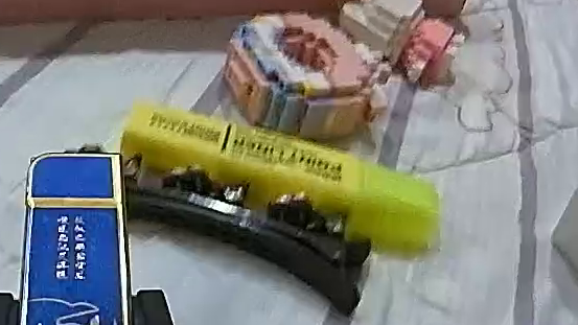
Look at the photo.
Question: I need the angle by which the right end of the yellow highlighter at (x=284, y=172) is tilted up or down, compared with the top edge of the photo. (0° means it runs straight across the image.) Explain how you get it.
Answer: Ends: right (x=440, y=226); left (x=126, y=118)
Result: 19° down.

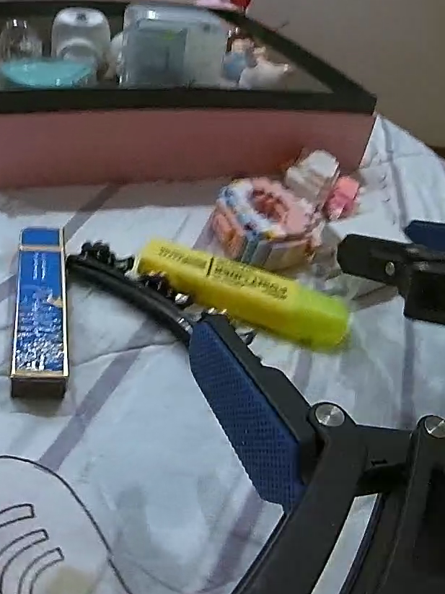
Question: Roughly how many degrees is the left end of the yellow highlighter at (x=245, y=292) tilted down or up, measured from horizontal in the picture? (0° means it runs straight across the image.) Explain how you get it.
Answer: Ends: left (x=141, y=249); right (x=346, y=334)
Result: 23° up.

